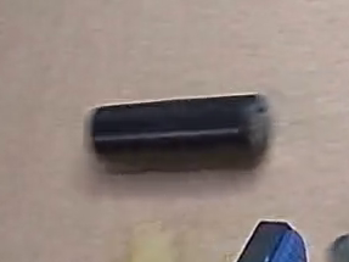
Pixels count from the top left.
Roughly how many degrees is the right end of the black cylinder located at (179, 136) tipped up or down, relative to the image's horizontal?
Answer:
up by 3 degrees
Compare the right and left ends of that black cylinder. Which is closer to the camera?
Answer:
the right end
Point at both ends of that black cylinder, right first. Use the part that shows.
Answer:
(272, 131) and (86, 141)
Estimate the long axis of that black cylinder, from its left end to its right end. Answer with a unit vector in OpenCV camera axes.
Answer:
[0.87, -0.06, -0.49]
